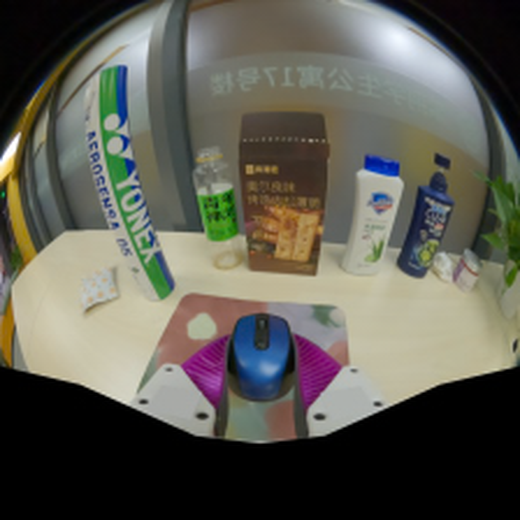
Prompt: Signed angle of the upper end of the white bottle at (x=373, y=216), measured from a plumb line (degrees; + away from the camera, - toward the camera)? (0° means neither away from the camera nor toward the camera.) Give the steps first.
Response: Ends: upper (x=383, y=157); lower (x=356, y=275)
Axis, lower to upper (right, down, forward): (-0.03, -0.80, -0.60)
Up: (-0.06, -0.79, -0.62)
Result: 2

